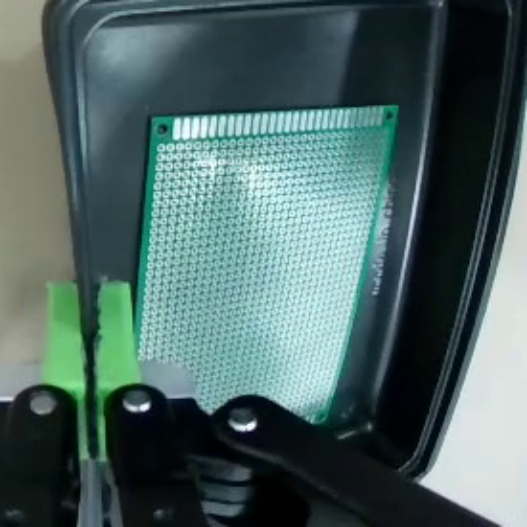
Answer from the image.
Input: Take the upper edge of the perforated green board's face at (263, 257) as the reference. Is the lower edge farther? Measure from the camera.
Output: Yep.
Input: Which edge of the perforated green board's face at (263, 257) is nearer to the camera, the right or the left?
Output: Left.
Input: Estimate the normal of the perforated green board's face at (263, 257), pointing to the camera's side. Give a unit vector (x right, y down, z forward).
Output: x=0.49, y=0.48, z=-0.73
